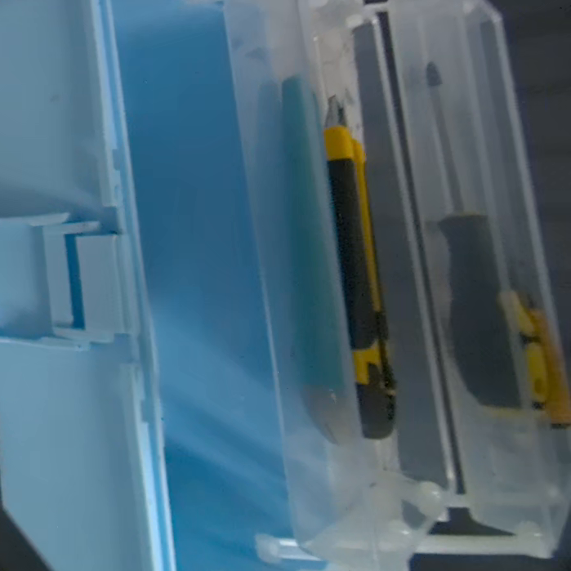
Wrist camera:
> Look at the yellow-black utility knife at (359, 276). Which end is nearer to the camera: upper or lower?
Lower.
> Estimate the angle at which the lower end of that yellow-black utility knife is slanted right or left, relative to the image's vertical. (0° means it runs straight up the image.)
Right by 7°.
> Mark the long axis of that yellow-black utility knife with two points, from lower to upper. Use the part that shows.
(379, 439) and (340, 125)
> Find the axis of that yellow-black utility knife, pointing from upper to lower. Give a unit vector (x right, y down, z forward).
(0.02, 0.97, -0.23)
